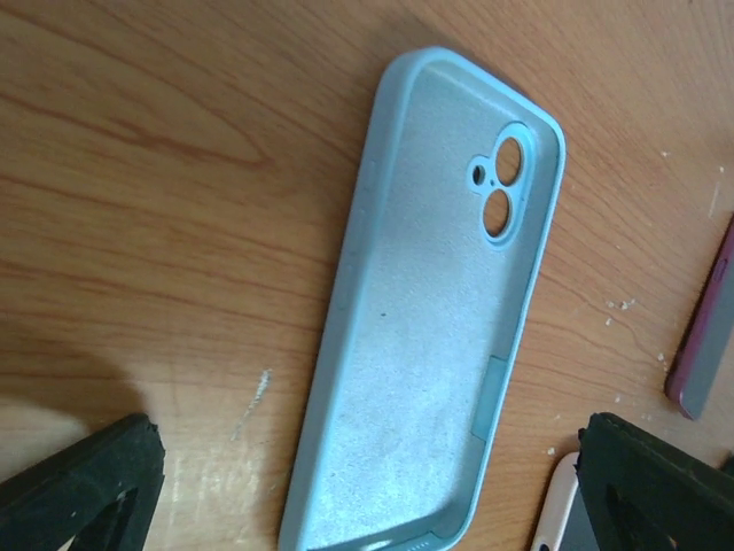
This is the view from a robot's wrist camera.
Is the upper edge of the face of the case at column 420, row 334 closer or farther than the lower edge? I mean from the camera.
closer

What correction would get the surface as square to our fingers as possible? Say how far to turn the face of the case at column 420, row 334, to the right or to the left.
turn it 37° left

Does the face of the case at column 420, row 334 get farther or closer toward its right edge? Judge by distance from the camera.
farther

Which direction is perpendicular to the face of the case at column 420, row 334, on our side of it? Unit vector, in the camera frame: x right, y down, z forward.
(0.60, 0.21, -0.78)

